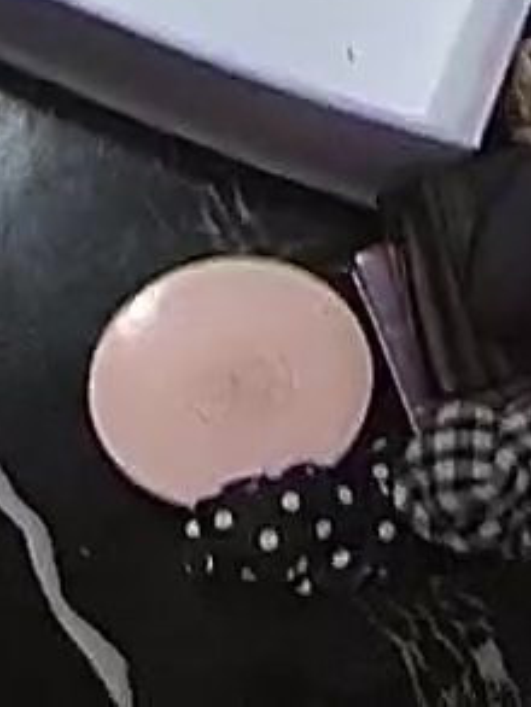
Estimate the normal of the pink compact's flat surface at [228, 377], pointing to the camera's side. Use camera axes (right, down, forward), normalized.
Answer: [0.13, -0.05, -0.99]
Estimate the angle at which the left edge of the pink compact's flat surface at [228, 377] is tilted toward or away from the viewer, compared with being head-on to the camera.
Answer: Toward by 6 degrees.
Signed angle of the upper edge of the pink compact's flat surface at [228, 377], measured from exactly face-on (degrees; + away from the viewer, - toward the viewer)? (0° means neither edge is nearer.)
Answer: 2
